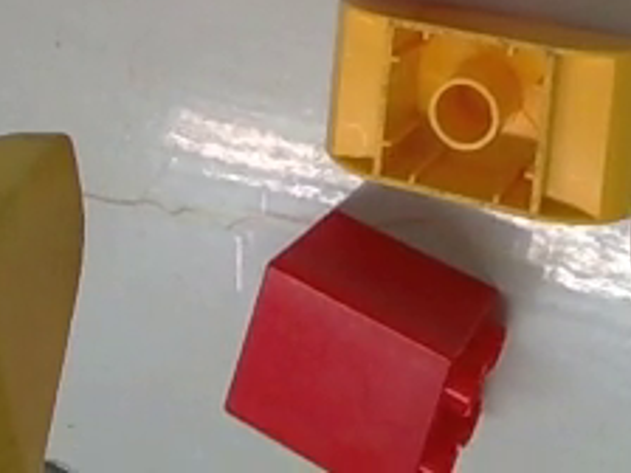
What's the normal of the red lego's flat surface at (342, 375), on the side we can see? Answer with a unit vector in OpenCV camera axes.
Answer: (-0.40, 0.32, -0.86)
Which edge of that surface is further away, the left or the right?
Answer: Left
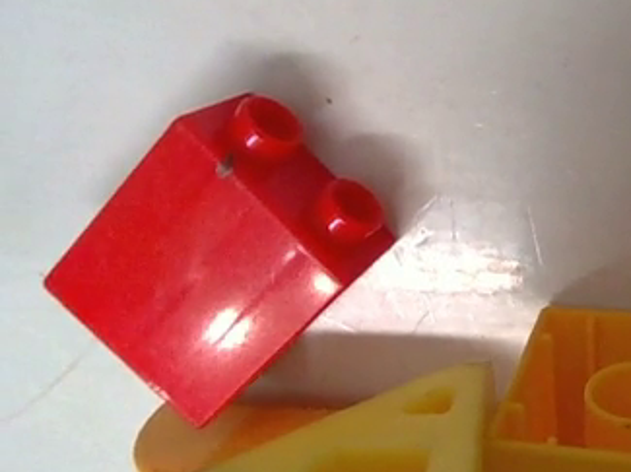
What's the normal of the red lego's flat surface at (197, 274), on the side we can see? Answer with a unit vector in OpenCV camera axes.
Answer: (-0.49, 0.38, -0.78)
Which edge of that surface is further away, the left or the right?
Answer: Left
